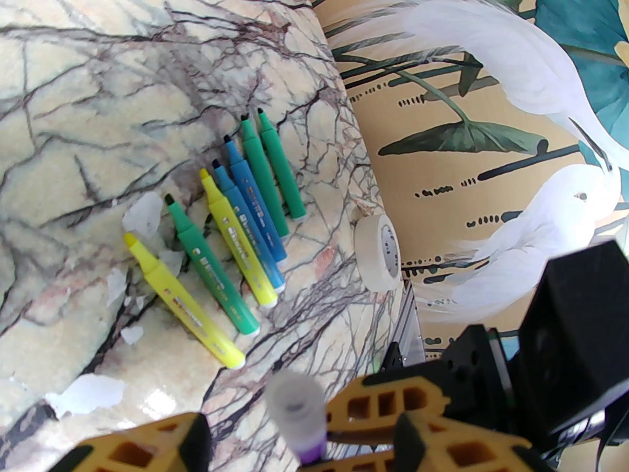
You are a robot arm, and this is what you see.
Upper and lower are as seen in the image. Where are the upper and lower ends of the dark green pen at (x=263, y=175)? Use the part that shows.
(x=241, y=115) and (x=285, y=237)
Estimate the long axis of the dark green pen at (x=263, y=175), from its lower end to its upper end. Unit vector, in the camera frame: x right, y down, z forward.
[-0.33, -0.94, -0.12]
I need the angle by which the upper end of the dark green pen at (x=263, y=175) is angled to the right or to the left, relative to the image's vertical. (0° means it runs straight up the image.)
20 degrees left.
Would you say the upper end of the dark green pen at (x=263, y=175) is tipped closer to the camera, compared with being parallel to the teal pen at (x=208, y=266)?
No.
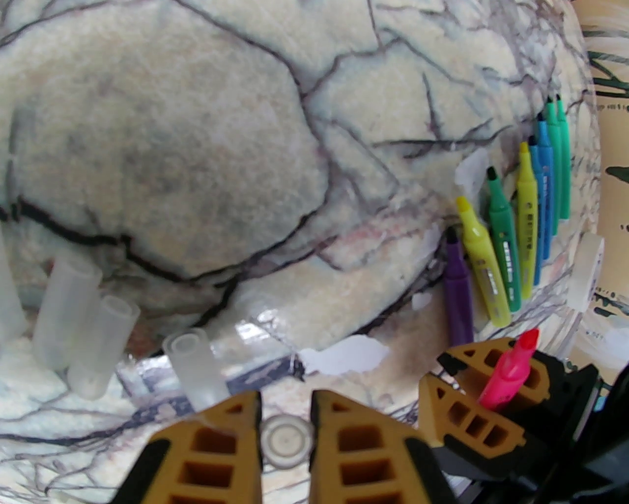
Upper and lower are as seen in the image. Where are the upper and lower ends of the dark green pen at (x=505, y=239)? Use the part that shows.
(x=488, y=167) and (x=514, y=311)
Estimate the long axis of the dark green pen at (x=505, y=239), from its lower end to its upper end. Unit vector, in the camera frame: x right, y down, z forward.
[-0.48, -0.75, -0.46]
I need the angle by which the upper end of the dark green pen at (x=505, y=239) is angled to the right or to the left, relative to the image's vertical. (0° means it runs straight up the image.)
10 degrees left.
